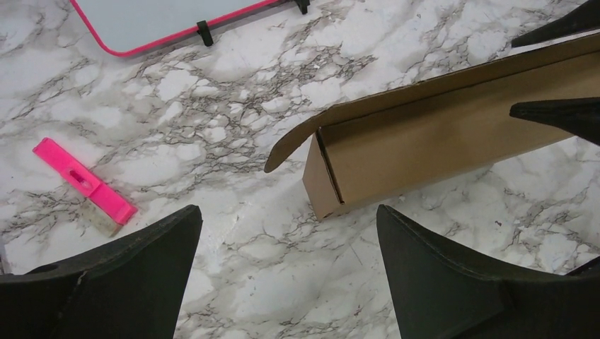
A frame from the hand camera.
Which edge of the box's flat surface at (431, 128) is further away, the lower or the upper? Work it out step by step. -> Normal (right, down, forward): x=0.05, y=-0.17, z=-0.98
Result: upper
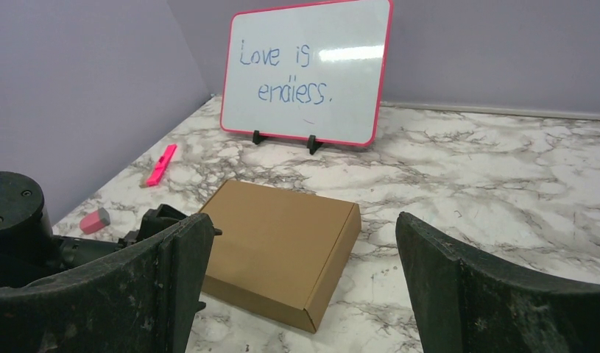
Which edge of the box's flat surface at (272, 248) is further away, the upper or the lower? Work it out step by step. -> Normal (right, down, forward): x=-0.24, y=-0.73, z=-0.64
Result: upper
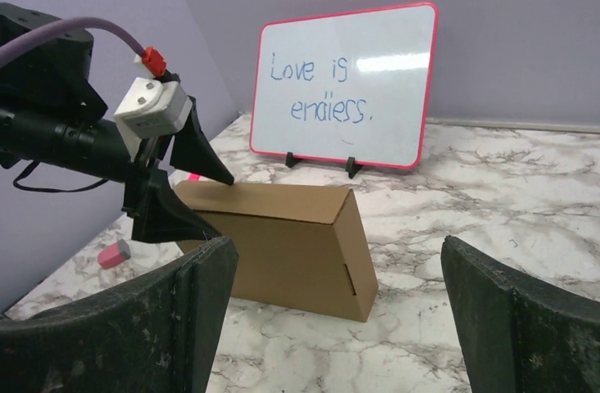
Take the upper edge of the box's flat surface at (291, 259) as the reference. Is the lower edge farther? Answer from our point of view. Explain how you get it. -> Normal (right, down, forward): x=-0.40, y=0.66, z=-0.63
Result: yes
